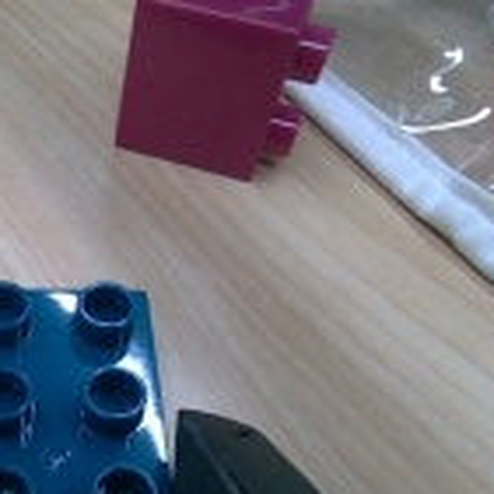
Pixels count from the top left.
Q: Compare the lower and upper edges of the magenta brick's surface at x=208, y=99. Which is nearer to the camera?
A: The upper edge.
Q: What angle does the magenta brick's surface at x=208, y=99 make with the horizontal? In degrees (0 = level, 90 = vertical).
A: 89 deg.
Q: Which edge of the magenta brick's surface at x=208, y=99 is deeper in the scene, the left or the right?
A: The left edge.
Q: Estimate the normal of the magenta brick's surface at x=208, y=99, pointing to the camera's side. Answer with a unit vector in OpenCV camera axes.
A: (-0.17, 0.65, -0.74)
